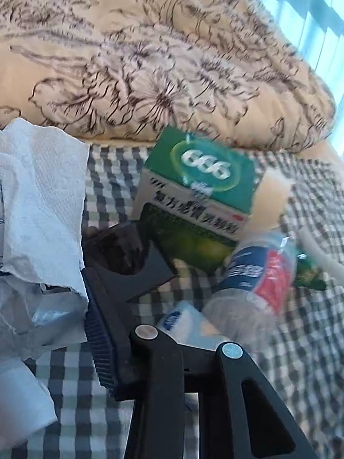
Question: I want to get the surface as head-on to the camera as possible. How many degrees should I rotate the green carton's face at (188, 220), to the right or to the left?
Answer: turn it 17° right

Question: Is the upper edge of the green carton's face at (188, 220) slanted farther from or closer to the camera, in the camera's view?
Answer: closer

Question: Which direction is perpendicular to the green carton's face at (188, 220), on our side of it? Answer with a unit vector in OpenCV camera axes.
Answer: x=-0.27, y=0.64, z=-0.71

